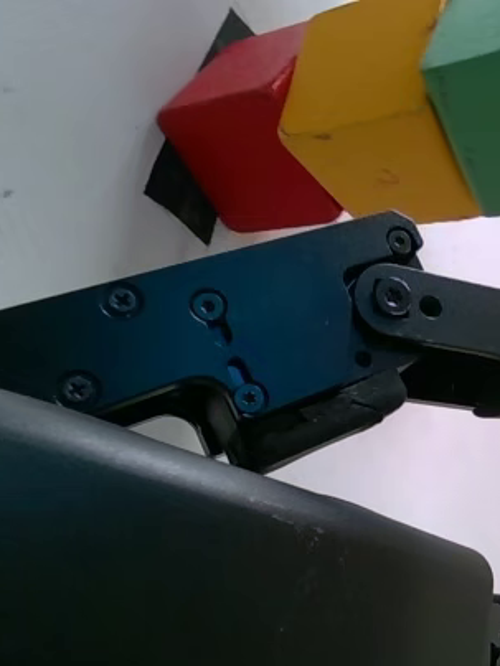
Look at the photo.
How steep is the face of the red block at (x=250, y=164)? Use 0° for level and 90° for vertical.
88°
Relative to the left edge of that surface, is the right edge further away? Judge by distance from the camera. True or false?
False
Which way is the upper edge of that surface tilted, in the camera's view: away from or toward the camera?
Toward the camera
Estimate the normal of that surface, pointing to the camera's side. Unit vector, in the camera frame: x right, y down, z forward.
(-0.41, 0.73, -0.54)
